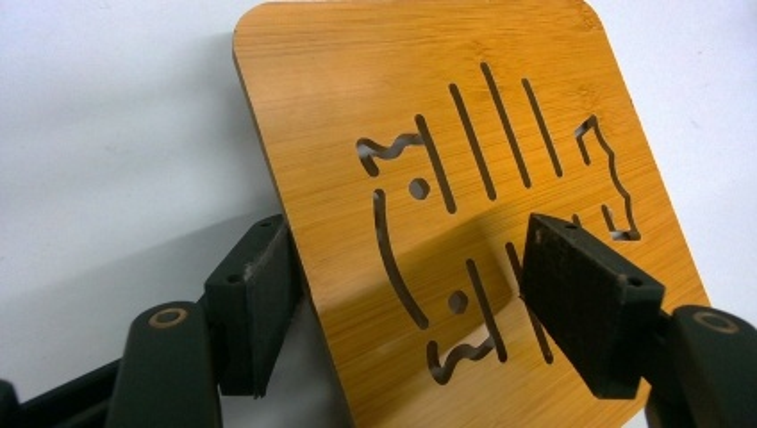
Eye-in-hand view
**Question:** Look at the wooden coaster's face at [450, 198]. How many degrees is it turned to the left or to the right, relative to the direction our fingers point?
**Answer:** 23° right

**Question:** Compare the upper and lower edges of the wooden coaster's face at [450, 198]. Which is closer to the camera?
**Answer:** lower

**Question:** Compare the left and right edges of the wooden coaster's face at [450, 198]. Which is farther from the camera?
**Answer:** right

